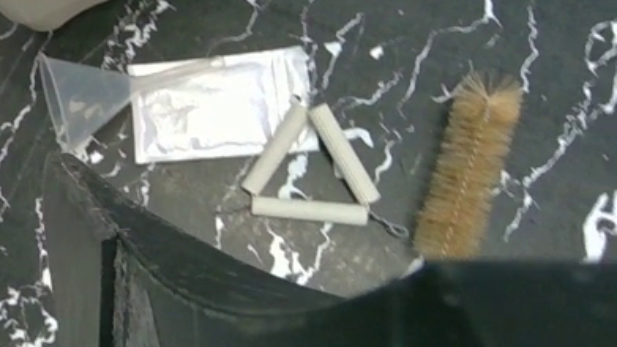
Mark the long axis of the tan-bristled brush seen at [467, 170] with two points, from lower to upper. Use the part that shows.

[443, 262] and [492, 77]

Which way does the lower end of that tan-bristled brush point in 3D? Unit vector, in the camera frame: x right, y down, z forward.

x=-0.27, y=0.96, z=-0.11

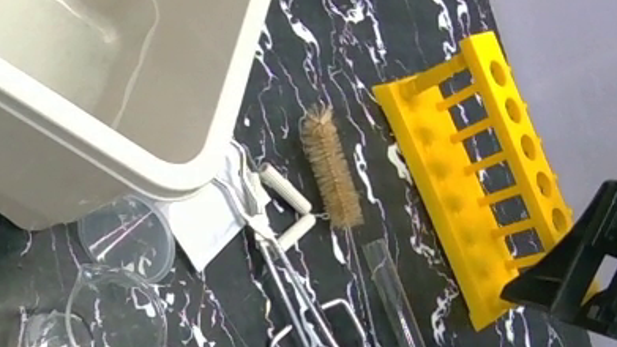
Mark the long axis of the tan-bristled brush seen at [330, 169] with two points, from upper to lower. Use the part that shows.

[310, 108] and [350, 229]

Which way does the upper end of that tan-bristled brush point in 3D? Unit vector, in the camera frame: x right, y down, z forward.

x=-0.33, y=-0.94, z=0.06

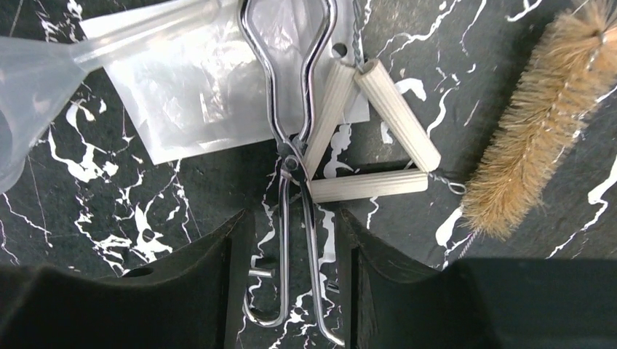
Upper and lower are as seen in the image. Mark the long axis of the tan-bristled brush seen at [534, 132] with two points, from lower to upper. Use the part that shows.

[481, 234] and [606, 0]

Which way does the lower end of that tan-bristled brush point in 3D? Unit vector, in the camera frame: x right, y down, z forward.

x=-0.10, y=0.85, z=0.52

